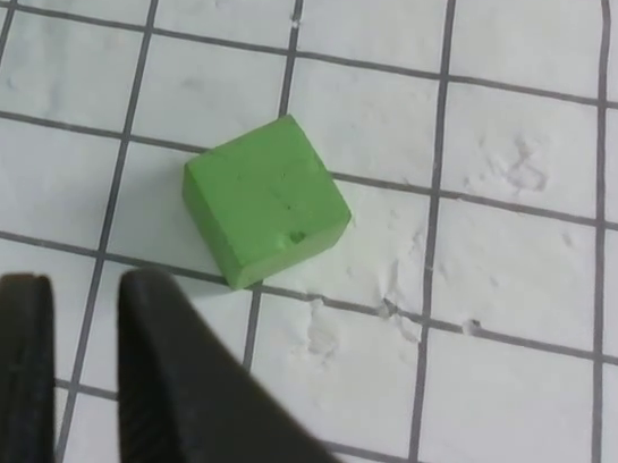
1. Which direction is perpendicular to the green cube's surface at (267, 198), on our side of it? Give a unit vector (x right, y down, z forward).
x=0.13, y=-0.26, z=-0.96
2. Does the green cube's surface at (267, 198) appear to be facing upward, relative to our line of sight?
Yes.
